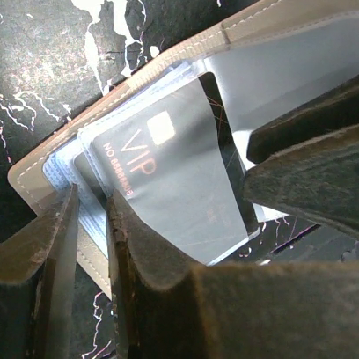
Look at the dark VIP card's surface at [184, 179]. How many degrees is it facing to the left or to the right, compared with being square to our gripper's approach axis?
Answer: Right by 21°.
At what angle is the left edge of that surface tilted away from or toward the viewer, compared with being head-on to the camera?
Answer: Toward by 33°.
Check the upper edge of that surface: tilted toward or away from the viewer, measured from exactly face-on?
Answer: Toward.
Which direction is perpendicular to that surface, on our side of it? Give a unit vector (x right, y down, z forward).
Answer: [0.50, 0.38, -0.78]
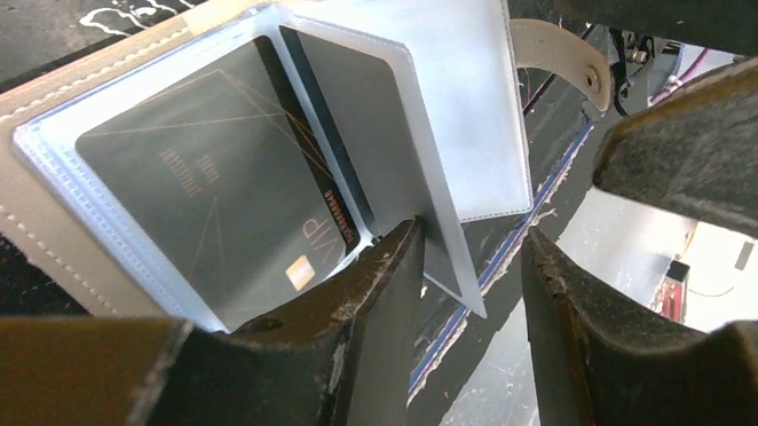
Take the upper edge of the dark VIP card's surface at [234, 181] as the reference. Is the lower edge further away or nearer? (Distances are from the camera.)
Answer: Further away.
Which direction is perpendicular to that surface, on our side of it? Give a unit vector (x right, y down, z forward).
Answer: [0.65, 0.32, -0.69]
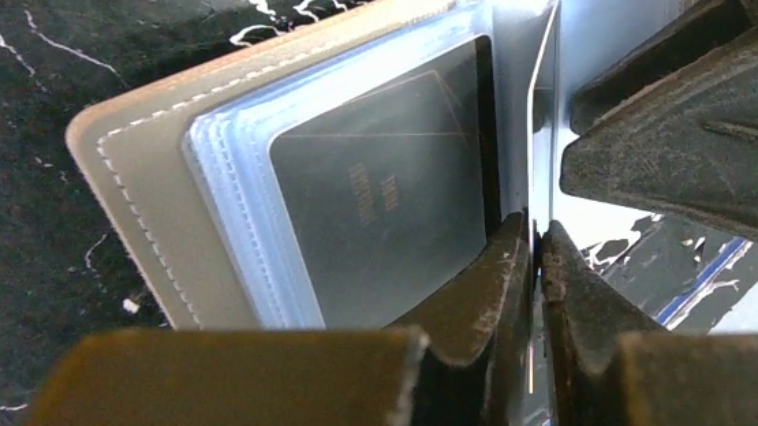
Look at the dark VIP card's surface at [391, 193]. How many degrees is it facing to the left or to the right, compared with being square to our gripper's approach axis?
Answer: Right by 41°.
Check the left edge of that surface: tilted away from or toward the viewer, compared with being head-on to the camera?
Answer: Toward.
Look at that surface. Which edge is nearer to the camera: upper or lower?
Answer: Upper.
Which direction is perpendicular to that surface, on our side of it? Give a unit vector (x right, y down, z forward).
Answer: [0.45, 0.49, -0.75]
